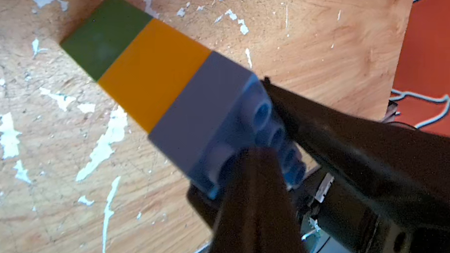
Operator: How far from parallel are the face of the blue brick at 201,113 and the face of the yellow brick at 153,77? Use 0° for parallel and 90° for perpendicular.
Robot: 1°
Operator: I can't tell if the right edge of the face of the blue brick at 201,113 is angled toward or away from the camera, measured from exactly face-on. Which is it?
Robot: toward the camera
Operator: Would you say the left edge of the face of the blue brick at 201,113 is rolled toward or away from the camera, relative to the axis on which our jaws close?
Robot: away from the camera
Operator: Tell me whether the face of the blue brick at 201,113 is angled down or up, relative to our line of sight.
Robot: up
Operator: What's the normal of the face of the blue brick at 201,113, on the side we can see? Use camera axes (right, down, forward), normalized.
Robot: [-0.41, -0.35, -0.84]
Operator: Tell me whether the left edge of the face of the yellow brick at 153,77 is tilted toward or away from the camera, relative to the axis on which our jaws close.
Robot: away from the camera
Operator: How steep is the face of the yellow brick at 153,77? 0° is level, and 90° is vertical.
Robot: 89°
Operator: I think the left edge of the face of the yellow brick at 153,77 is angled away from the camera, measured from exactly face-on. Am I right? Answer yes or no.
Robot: yes
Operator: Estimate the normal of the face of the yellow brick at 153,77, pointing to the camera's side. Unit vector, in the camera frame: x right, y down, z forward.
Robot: [-0.43, -0.34, -0.84]
